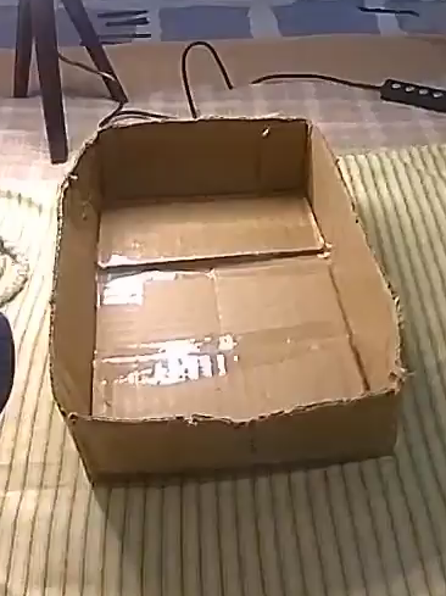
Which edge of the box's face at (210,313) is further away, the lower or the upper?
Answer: The upper edge.
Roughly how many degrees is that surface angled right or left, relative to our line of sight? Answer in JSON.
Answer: {"direction": "left", "degrees": 4}
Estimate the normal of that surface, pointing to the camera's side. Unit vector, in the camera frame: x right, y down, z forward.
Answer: [-0.04, -0.72, -0.70]
